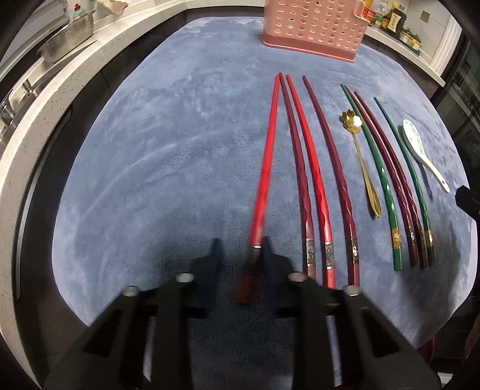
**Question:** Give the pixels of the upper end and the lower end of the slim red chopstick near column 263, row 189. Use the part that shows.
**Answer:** column 277, row 74 and column 243, row 304

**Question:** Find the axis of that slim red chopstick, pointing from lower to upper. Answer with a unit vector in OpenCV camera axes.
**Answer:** [0.18, -0.91, 0.36]

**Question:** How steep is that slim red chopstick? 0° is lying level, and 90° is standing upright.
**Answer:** 0 degrees

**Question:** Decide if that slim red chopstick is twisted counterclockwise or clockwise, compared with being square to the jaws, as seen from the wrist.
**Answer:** CW

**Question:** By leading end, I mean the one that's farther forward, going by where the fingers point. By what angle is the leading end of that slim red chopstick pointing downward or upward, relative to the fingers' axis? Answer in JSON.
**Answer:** {"direction": "up", "degrees": 53}

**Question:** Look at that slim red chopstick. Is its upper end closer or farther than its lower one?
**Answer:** Farther

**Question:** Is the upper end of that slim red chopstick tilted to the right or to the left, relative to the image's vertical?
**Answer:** Right

